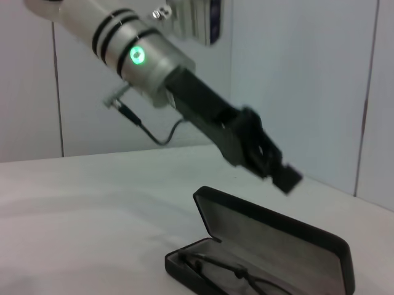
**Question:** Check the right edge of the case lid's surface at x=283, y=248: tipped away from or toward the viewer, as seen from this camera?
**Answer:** toward

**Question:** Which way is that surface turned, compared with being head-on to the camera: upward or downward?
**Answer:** down

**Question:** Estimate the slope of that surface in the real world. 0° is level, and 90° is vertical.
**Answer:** 69 deg

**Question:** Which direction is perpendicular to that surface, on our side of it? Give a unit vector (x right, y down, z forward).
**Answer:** [-0.70, 0.47, -0.53]

